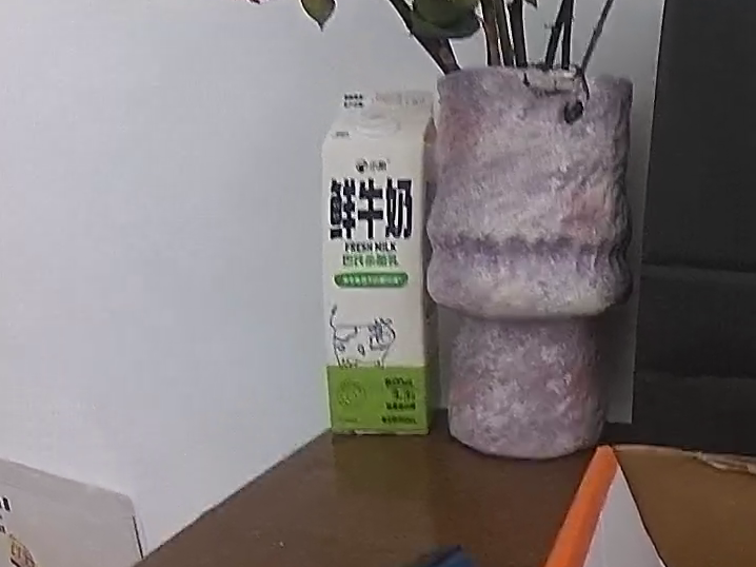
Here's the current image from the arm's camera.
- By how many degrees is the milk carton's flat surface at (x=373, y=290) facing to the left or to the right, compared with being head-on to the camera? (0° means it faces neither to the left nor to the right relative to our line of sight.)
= 14° left
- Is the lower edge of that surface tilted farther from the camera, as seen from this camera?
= yes
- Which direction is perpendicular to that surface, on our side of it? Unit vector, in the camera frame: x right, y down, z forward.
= x=-0.24, y=0.13, z=-0.96
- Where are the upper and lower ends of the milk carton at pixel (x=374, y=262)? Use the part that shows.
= (x=376, y=89) and (x=384, y=436)
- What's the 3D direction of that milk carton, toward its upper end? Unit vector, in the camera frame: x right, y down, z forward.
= x=-0.04, y=-0.99, z=-0.12
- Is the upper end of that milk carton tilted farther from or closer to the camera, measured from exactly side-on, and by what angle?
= 6° closer
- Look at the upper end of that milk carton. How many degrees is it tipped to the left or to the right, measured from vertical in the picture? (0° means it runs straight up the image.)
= 1° left
